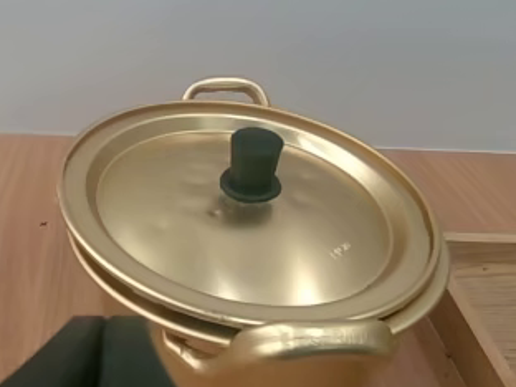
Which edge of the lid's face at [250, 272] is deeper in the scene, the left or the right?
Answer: right
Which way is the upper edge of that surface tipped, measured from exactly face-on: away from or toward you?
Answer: away
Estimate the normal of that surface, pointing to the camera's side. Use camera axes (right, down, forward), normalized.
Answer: [0.13, -0.83, -0.54]
